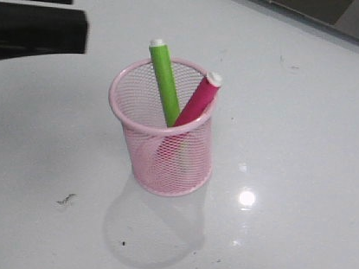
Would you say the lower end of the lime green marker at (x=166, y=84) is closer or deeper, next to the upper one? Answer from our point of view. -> Deeper.
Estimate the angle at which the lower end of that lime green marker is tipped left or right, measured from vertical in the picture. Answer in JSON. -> {"direction": "right", "degrees": 12}
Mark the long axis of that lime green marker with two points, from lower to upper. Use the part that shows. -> (x=174, y=126) and (x=156, y=39)
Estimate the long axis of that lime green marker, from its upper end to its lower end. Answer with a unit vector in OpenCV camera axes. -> [0.18, 0.94, 0.29]
